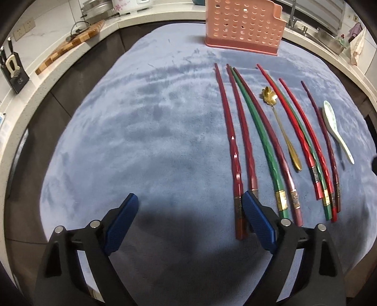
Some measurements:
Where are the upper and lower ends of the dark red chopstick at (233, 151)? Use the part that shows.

(215, 63) and (239, 240)

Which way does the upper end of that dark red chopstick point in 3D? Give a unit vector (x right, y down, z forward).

[0.00, -0.91, 0.42]

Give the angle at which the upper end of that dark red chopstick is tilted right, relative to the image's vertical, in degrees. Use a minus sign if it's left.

-8

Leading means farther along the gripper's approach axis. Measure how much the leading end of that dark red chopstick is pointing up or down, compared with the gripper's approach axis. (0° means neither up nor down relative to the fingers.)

Up by 50 degrees

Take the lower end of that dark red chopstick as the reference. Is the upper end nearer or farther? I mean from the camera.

Farther

